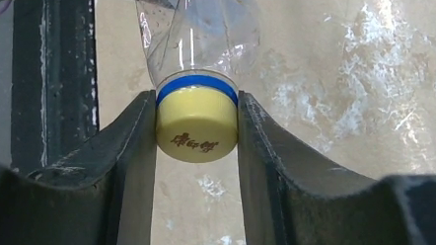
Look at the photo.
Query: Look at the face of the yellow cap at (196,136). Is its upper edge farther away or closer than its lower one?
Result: Closer.
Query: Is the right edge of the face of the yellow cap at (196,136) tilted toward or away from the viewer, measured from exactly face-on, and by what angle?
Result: 0°.
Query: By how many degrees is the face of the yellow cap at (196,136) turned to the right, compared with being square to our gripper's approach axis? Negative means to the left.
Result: 1
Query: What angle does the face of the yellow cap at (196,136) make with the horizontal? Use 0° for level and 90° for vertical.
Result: 52°.
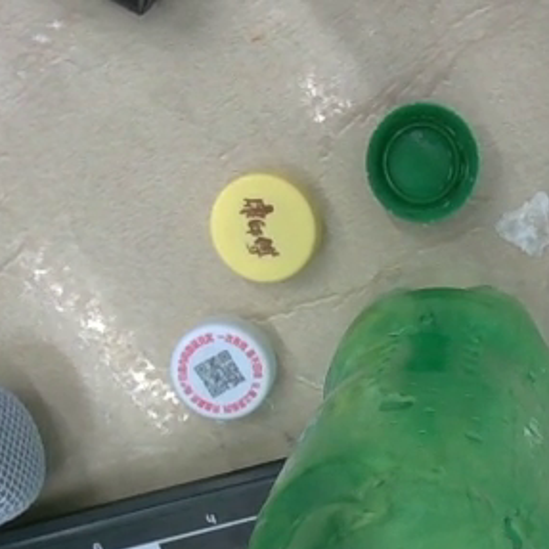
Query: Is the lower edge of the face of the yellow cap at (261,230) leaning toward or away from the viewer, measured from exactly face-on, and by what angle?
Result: 4° away.
